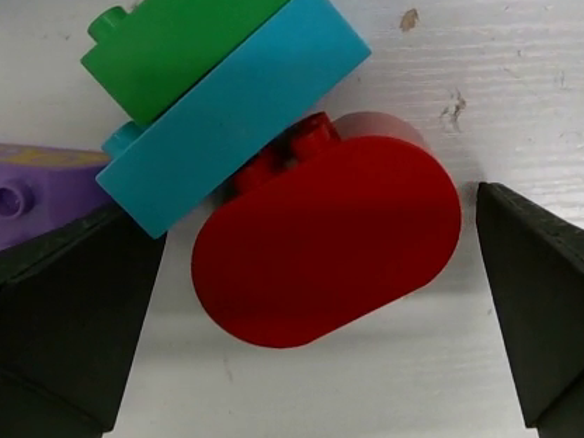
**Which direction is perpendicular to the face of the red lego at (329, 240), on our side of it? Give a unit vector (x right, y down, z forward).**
[-0.08, 0.37, -0.93]

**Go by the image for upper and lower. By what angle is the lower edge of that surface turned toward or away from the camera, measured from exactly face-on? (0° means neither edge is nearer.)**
away from the camera by 24 degrees

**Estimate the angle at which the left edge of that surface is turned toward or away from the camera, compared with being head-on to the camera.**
away from the camera by 1 degree

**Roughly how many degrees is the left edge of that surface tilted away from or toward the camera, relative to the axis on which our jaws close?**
0 degrees

